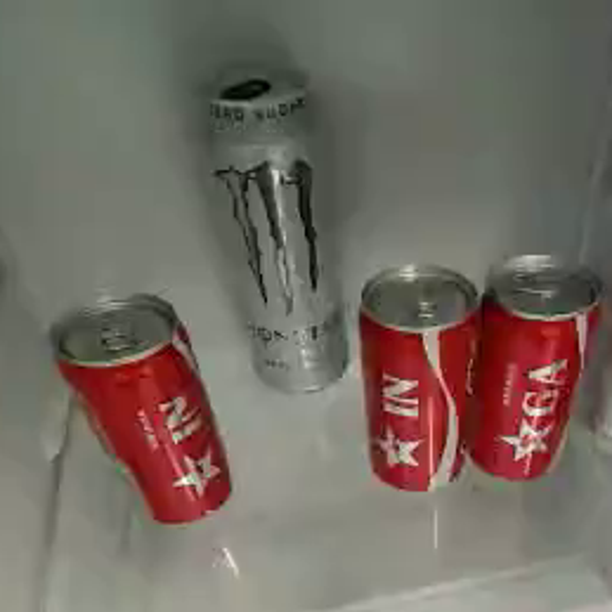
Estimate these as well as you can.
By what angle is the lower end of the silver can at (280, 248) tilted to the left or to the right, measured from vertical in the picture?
10° right.
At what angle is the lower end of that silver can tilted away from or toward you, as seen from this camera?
23° away.
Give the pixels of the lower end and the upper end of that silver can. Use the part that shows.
(306, 390) and (248, 70)
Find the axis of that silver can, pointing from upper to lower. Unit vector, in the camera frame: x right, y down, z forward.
(0.12, 0.88, 0.45)
